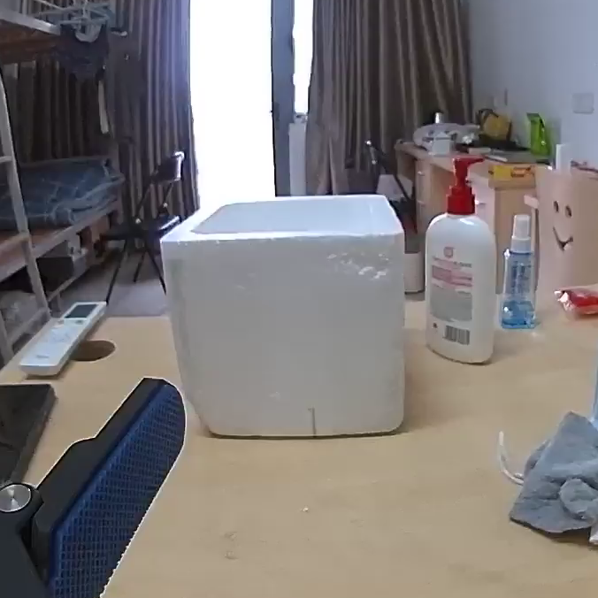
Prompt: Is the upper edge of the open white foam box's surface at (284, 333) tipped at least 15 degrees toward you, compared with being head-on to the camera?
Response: Yes

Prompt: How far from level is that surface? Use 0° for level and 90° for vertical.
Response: 90 degrees

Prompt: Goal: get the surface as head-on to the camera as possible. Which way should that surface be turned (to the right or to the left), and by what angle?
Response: Turn it 6 degrees right

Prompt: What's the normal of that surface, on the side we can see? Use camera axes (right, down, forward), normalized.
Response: (-0.07, 0.34, -0.94)

